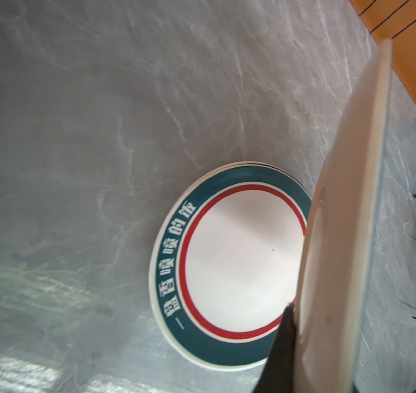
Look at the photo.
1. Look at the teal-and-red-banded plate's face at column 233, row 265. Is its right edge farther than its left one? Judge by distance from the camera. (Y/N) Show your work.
Normal (right, down, forward): (0.19, -0.11, -0.98)
Result: Y
